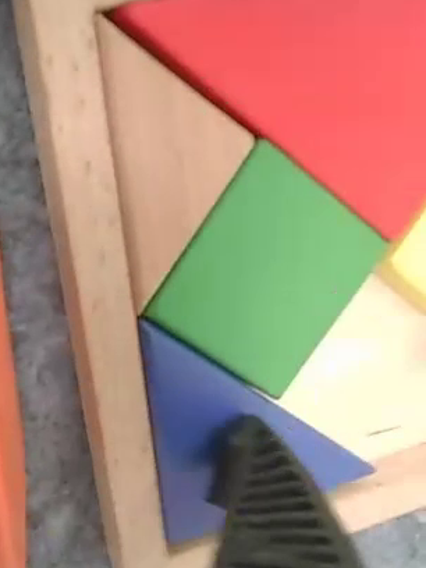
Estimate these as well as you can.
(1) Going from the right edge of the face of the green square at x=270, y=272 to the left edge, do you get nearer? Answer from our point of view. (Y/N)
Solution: Y
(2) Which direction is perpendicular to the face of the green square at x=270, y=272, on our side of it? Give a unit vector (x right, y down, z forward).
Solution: [0.55, 0.22, -0.80]
